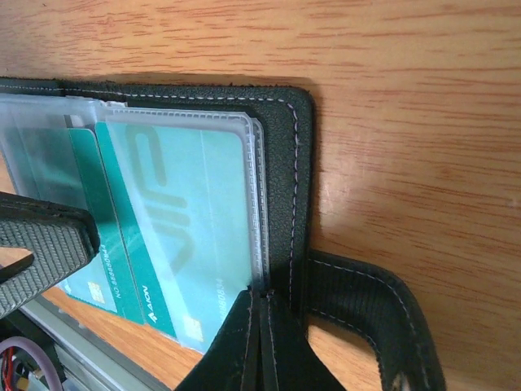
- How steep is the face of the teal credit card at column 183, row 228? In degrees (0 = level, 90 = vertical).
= 3 degrees.
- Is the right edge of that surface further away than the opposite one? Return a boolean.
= False
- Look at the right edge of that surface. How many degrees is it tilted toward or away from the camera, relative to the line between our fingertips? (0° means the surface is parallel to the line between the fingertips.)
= 29 degrees toward.
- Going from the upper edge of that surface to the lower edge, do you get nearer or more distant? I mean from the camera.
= More distant.
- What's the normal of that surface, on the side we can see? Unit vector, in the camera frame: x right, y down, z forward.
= (-0.48, 0.37, -0.79)
